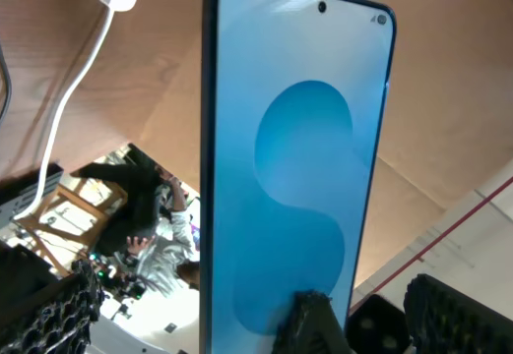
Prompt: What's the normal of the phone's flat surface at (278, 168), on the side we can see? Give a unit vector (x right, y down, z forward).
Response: (0.47, 0.29, -0.84)

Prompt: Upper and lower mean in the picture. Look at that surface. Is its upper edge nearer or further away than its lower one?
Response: nearer

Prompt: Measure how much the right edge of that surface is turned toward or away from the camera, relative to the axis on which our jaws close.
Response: 28 degrees away

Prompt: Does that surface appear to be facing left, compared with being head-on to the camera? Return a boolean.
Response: false

